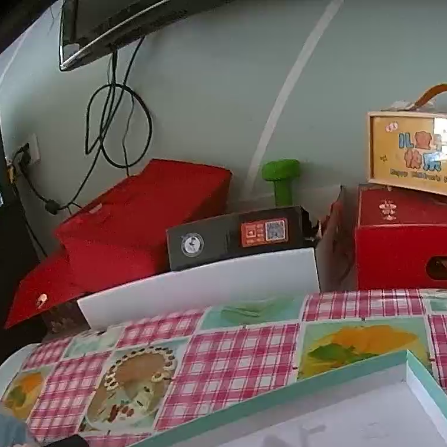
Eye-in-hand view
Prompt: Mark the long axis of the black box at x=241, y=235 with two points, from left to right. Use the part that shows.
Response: x=166, y=251 and x=318, y=225

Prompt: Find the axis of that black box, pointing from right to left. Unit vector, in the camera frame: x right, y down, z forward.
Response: [-0.95, 0.13, 0.28]

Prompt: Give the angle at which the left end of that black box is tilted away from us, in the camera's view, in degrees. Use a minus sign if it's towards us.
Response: 14

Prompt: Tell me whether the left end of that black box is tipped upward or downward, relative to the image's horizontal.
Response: down

